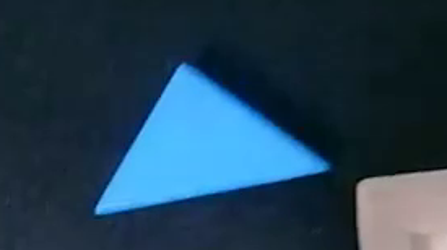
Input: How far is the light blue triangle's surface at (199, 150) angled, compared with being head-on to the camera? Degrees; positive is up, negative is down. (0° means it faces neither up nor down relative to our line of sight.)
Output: -10
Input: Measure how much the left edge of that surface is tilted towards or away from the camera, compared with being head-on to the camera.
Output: 14° away from the camera
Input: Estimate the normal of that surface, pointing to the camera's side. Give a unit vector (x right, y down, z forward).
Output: x=-0.20, y=0.14, z=-0.97
